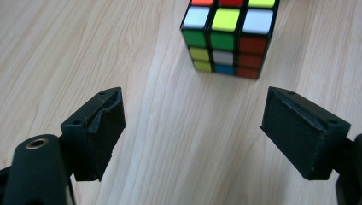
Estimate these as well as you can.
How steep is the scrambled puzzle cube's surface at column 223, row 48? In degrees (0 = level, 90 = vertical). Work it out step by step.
Normal (right, down, forward): x=-0.32, y=0.90, z=-0.31
Up: x=-0.25, y=-0.34, z=-0.91
Result: 87 degrees
